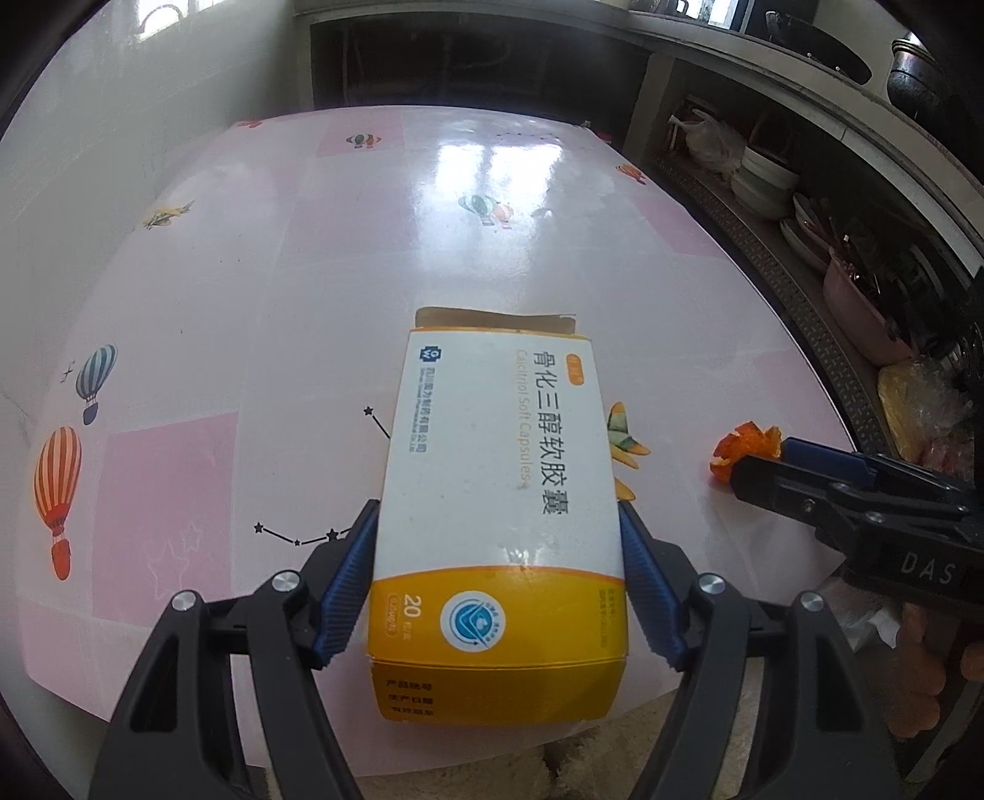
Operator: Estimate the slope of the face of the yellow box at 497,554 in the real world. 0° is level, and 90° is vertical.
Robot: 6°
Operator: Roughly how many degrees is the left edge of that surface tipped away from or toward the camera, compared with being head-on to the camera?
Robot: 3° toward
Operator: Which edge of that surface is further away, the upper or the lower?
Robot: upper
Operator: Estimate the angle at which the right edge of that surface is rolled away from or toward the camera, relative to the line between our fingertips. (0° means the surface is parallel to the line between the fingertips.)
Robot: 2° away
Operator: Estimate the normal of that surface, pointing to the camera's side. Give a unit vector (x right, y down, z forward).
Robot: (0.05, -0.61, -0.79)
